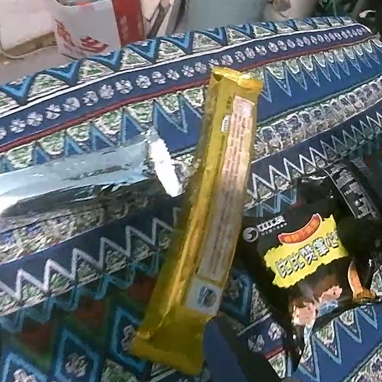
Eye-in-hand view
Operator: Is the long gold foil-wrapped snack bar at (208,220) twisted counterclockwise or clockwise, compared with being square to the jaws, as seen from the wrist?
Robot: CW
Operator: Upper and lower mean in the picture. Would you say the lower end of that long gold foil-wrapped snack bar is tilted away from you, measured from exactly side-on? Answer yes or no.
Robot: No
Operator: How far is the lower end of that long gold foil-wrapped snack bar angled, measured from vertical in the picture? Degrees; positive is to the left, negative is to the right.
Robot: 15
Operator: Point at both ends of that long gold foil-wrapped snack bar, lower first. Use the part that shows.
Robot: (161,366) and (239,70)
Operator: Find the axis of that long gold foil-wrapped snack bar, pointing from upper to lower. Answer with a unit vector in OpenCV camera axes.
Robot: [-0.25, 0.87, -0.42]
